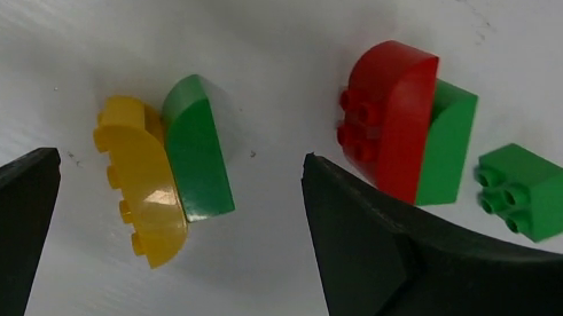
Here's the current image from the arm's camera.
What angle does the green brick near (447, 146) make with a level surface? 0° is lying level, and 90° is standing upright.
3 degrees

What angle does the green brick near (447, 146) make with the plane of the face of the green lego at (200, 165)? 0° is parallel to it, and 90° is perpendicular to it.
2 degrees

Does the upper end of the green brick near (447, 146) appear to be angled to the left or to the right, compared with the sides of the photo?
right

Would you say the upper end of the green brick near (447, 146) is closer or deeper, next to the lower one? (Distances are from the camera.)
closer

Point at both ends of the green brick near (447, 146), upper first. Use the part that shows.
(459, 82) and (434, 208)

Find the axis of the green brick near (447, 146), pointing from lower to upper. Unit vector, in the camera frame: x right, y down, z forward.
x=0.09, y=-0.93, z=-0.36

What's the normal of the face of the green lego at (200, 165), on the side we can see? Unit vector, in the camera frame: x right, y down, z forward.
x=0.30, y=0.40, z=-0.86

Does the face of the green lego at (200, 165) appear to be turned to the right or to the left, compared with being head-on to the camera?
right

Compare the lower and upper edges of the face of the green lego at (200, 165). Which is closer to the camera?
upper

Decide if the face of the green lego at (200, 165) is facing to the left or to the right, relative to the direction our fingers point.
right

